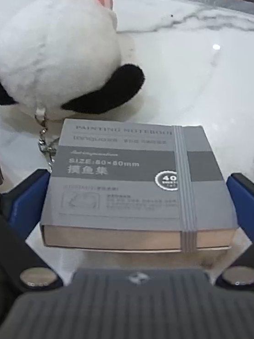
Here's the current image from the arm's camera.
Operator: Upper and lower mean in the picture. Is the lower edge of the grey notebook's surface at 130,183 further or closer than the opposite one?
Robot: closer
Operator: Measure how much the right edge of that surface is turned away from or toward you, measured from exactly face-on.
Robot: away by 4°
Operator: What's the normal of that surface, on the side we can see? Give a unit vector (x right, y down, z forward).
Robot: (0.04, -0.75, -0.66)
